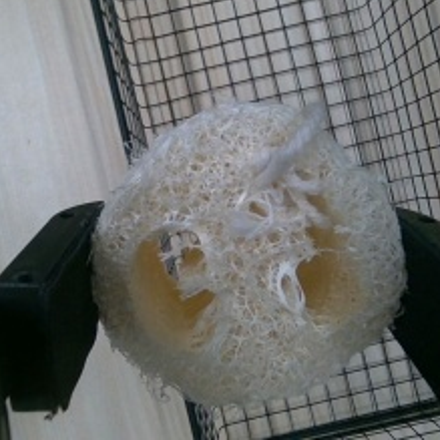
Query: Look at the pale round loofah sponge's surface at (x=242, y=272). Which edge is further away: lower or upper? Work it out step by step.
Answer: Normal (right, down, forward): (0.03, 0.25, -0.97)
Result: the lower edge
